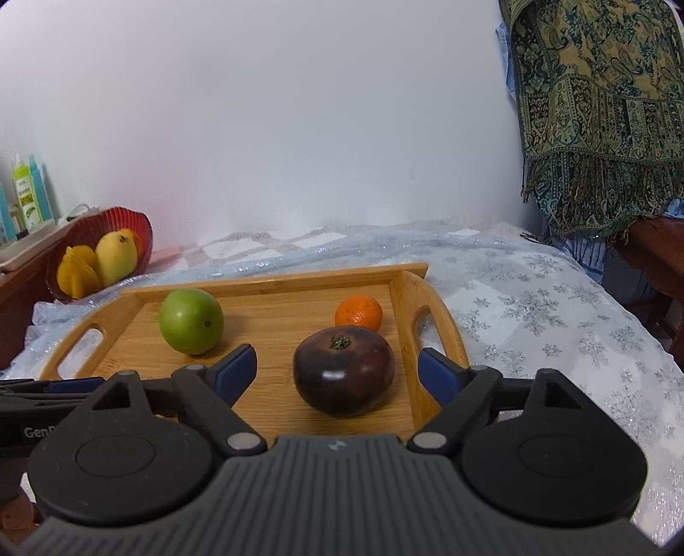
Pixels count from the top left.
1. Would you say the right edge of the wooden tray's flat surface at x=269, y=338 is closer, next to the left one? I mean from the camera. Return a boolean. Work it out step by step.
Normal (right, down, forward): (-0.11, -0.86, -0.50)
Result: true
